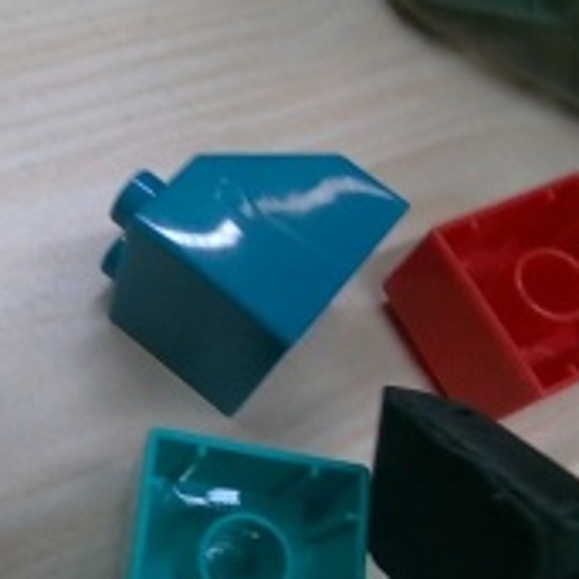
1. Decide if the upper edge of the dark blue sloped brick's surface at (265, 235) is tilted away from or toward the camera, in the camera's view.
away from the camera
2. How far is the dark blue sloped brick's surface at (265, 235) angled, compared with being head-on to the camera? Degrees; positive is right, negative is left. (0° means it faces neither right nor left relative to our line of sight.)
18
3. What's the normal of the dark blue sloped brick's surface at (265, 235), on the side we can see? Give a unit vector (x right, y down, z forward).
[0.30, -0.44, -0.85]
